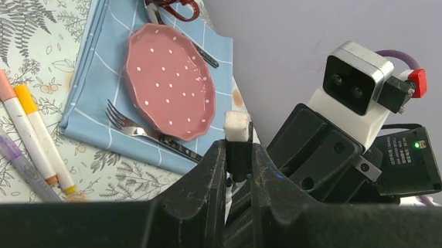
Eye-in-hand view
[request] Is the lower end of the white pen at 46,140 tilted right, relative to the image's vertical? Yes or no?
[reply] Yes.
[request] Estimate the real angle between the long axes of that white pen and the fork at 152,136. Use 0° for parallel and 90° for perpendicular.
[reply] 47°.
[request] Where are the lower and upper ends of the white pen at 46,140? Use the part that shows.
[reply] 72,192 and 18,85
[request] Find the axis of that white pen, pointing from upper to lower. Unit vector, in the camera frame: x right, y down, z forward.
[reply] [0.39, 0.91, 0.13]
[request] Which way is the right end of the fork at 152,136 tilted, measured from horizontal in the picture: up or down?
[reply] Down.
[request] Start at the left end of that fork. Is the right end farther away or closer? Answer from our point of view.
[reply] Farther away.
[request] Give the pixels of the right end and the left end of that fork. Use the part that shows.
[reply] 201,158 and 100,113
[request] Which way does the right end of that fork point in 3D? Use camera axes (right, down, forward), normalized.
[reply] [0.64, 0.39, 0.66]
